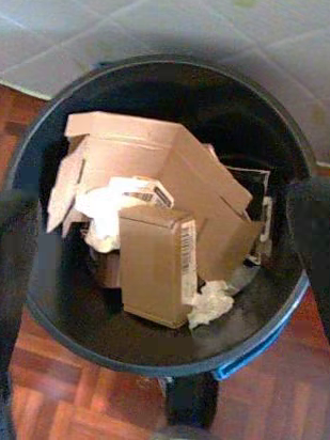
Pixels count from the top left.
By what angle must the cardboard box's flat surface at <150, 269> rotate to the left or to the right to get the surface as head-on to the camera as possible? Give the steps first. Normal (right, down, forward): x=-0.47, y=0.18, z=-0.86
Result: Turn it right by 31°.
